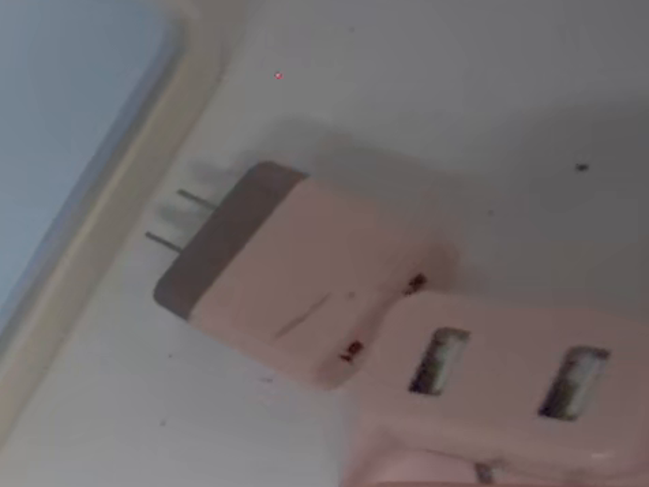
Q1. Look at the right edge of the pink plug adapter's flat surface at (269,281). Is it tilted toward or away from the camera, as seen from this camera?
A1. Toward the camera

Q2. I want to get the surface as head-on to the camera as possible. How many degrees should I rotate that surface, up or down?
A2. Turn it down by 13°

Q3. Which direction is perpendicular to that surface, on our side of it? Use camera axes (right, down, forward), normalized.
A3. (-0.20, -0.25, -0.95)

